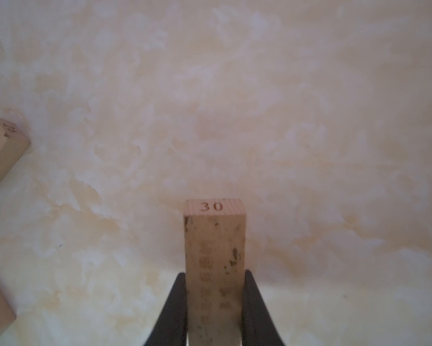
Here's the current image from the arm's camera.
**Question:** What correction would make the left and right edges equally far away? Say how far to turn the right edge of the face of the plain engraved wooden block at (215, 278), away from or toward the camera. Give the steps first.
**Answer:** Normal (right, down, forward): [0.08, 0.17, -0.98]
Result: Turn it toward the camera by 5 degrees

